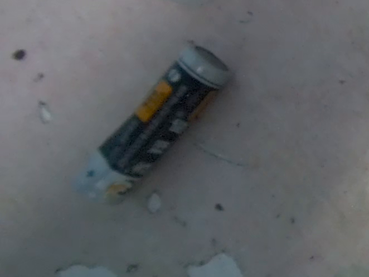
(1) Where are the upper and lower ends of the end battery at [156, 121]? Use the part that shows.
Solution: [214, 54] and [91, 197]
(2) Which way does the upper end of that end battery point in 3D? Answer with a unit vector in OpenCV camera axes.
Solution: (0.52, -0.73, -0.44)
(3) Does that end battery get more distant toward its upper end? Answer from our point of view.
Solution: no
